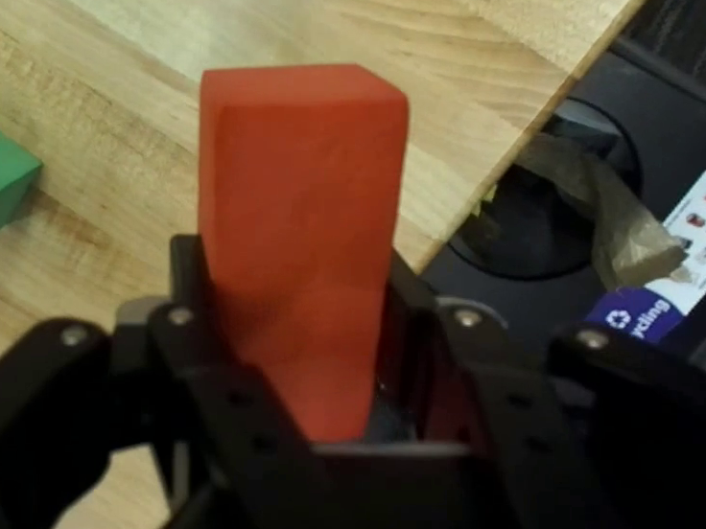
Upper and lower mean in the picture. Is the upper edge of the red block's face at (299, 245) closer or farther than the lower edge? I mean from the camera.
closer
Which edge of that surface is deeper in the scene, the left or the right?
right
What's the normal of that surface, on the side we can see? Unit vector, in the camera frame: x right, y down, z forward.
x=0.29, y=0.43, z=-0.86
